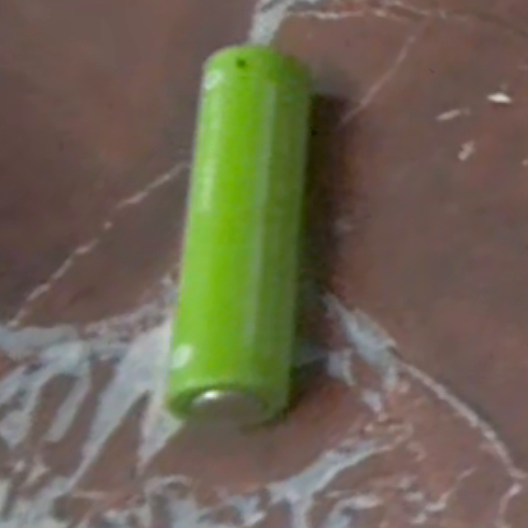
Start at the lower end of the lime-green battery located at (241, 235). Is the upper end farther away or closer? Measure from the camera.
farther away
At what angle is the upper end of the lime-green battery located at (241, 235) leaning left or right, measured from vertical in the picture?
right by 4 deg
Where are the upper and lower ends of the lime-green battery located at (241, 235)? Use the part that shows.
(254, 46) and (227, 427)
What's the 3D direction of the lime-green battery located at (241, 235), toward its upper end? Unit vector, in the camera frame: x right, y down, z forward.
x=0.03, y=-0.86, z=0.51
